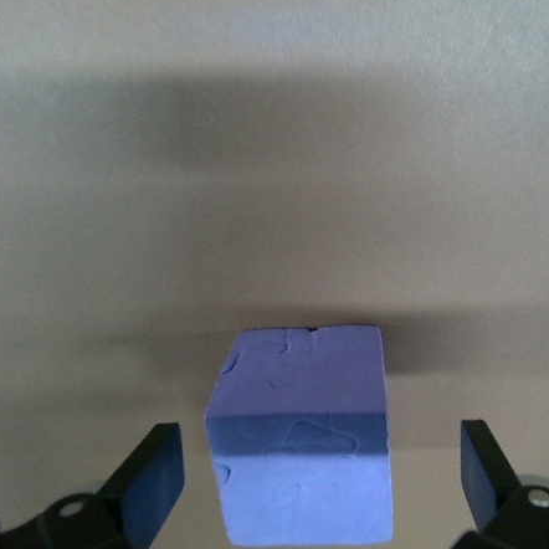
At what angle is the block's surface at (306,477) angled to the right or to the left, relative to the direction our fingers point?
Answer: left by 2°
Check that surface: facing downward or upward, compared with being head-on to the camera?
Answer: down
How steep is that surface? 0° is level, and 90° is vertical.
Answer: 3°
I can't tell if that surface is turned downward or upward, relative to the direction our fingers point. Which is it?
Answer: down
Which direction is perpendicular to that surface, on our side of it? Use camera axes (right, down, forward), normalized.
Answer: (-0.17, 0.35, -0.92)
